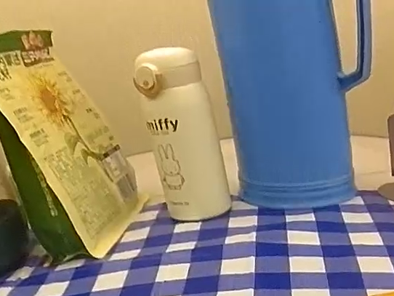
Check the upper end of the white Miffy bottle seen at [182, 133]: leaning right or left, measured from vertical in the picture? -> left
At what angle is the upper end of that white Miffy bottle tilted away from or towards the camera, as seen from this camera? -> 10° towards
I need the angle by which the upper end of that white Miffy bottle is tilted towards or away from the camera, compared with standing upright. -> 1° away
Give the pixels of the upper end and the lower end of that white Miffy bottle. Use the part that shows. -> [160, 47] and [203, 220]
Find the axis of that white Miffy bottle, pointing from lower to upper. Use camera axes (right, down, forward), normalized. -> (-0.20, -0.96, -0.20)
